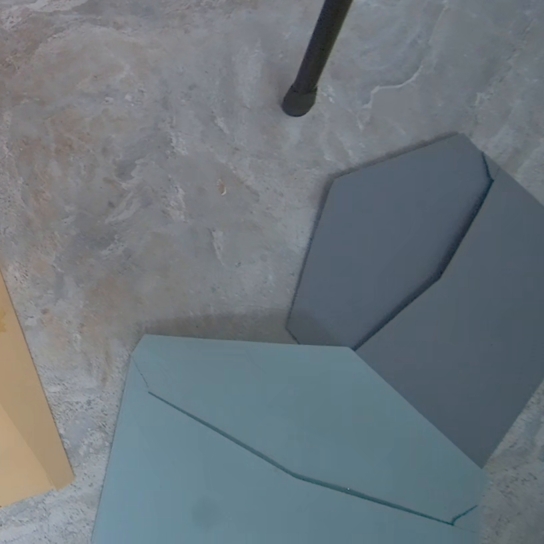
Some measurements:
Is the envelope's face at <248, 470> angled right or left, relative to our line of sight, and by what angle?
right by 36 deg
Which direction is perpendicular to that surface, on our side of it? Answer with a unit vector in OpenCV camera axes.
(0.63, -0.07, -0.78)
